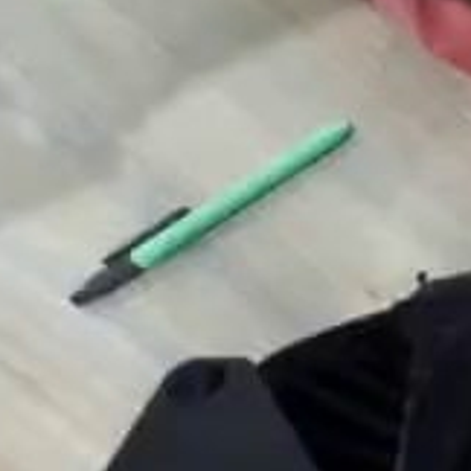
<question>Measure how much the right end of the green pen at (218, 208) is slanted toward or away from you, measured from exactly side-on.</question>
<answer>toward by 17 degrees</answer>
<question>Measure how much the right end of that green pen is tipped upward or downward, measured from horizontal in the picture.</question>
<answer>up by 32 degrees</answer>
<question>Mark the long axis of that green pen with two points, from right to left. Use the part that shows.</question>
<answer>(351, 125) and (71, 301)</answer>
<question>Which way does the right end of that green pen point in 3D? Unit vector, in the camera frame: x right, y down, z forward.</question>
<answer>(0.78, -0.55, -0.29)</answer>
